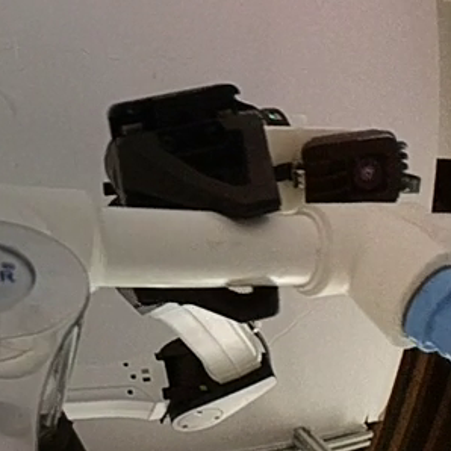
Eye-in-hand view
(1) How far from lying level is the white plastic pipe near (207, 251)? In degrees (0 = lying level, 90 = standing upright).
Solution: 87 degrees
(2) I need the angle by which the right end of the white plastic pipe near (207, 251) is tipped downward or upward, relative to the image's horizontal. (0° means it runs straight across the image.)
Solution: down by 1 degree
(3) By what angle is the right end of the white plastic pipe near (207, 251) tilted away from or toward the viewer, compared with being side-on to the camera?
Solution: away by 29 degrees
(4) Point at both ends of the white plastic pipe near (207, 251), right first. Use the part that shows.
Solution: (320, 252) and (95, 247)
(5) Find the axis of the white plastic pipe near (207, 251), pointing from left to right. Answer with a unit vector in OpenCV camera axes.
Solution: (0.87, 0.04, 0.48)
